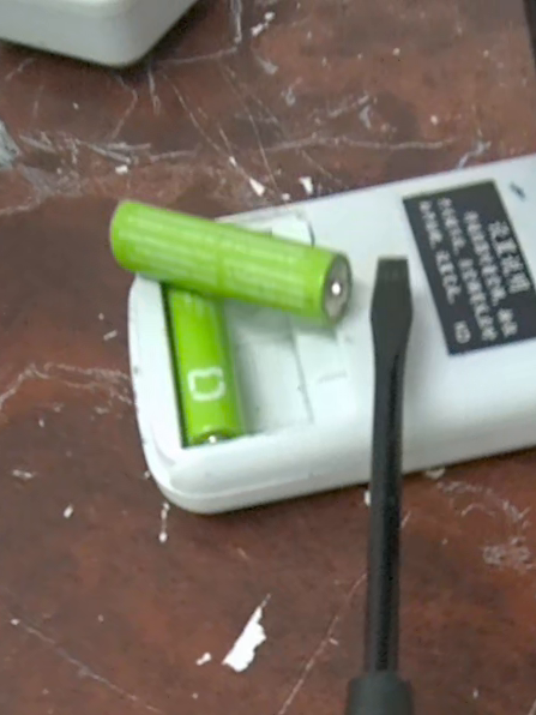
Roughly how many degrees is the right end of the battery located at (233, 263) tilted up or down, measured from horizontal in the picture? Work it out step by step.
Ends: right (349, 294); left (109, 230)
Result: down by 15 degrees
